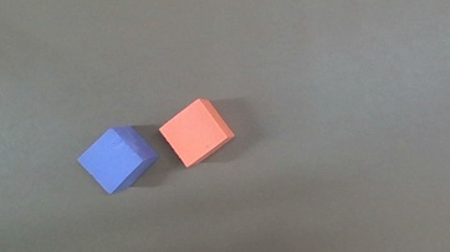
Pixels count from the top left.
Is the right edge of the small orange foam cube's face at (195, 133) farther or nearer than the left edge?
nearer
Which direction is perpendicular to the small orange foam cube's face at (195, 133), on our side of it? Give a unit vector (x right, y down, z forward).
(-0.20, 0.03, -0.98)
